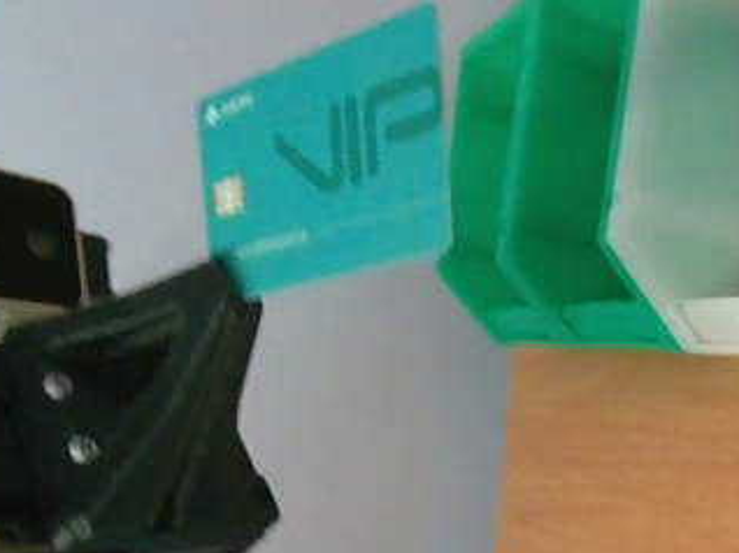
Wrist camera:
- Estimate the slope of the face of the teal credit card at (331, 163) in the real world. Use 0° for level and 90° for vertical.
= 30 degrees
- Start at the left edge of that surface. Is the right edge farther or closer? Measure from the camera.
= Closer
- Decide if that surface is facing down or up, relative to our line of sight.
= Up
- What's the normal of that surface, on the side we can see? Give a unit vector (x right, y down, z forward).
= (-0.72, -0.14, -0.68)
